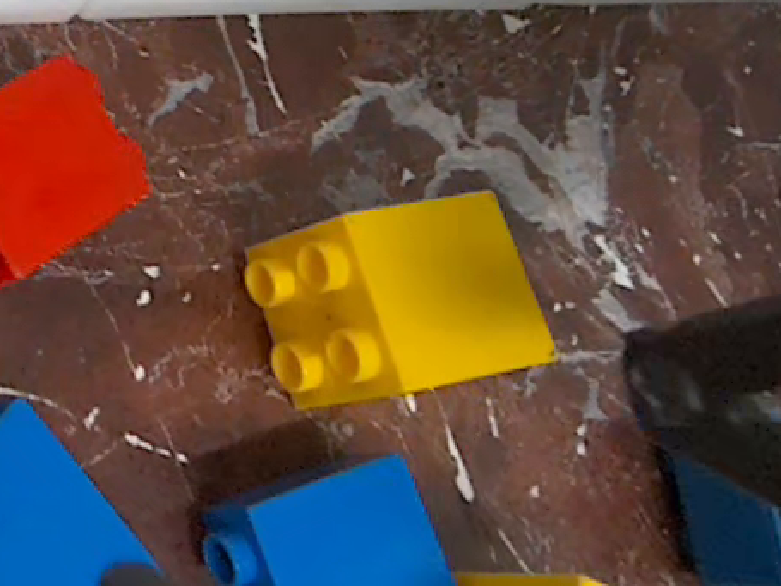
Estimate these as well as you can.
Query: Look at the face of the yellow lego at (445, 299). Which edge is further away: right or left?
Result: The right edge
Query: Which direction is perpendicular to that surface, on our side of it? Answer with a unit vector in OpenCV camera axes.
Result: [0.66, -0.21, -0.72]
